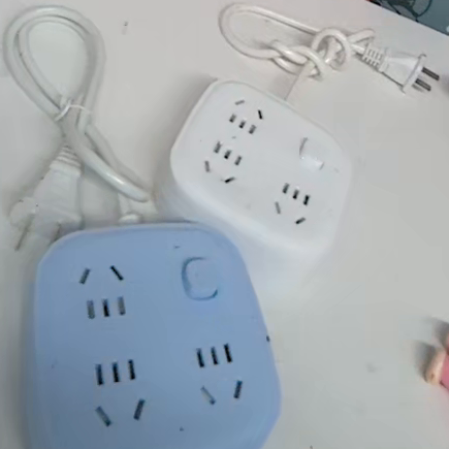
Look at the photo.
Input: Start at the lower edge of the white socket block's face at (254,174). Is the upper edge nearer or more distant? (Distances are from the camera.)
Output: more distant
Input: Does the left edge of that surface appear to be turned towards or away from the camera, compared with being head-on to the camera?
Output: towards
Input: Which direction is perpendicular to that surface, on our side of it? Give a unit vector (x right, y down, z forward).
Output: x=0.34, y=-0.56, z=-0.76
